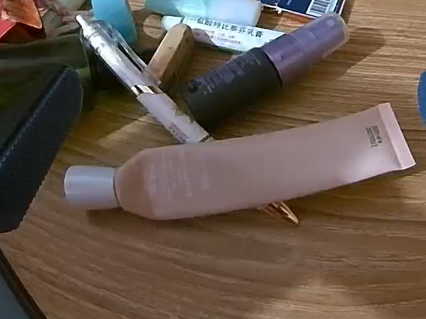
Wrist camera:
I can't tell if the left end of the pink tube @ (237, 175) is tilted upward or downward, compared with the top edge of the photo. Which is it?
Downward.
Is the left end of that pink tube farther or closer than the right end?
Farther.
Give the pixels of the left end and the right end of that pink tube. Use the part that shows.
(64, 192) and (406, 132)
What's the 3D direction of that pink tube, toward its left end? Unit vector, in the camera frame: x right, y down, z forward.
(-0.97, 0.18, 0.19)
